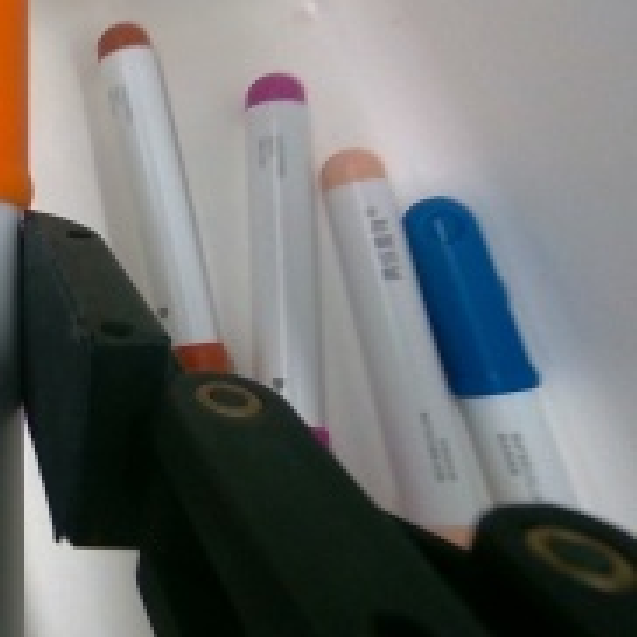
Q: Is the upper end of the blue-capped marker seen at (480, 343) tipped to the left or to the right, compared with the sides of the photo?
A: left
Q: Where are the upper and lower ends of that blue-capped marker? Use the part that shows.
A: (429, 201) and (539, 503)
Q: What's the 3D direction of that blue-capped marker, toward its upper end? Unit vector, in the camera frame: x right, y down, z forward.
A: (-0.24, -0.97, 0.03)
